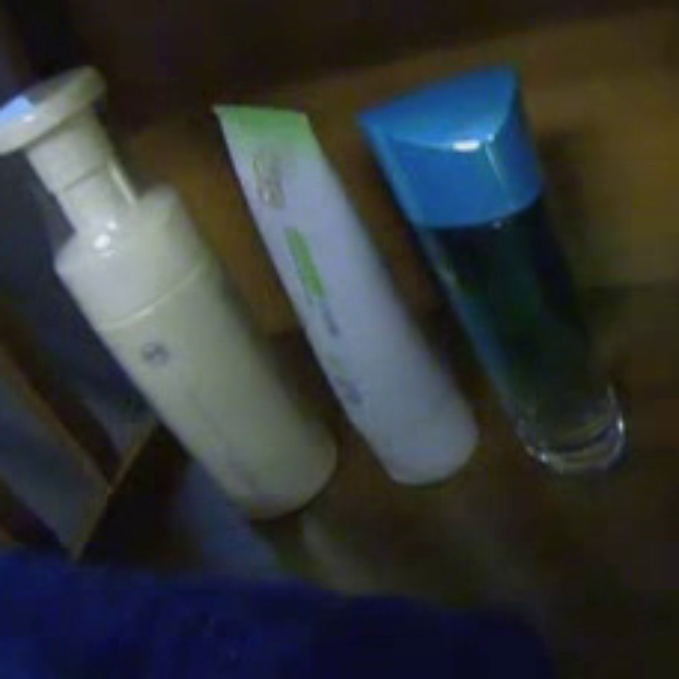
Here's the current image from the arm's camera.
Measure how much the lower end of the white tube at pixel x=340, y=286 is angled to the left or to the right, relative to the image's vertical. 27 deg right
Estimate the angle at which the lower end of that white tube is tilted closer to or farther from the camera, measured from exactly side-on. 26 deg farther
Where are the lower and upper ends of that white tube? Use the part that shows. x=448, y=479 and x=250, y=91
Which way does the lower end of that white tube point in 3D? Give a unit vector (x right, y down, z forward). (0.42, 0.78, 0.45)
